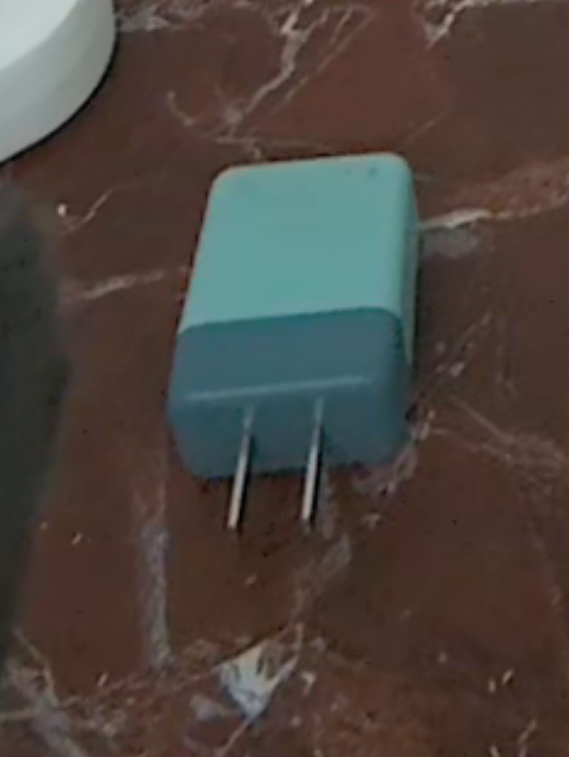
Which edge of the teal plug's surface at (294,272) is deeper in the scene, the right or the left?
The left edge

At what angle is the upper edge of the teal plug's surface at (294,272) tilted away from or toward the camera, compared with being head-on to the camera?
34 deg away from the camera

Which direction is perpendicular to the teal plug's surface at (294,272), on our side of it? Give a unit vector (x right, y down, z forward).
(-0.17, -0.51, -0.84)

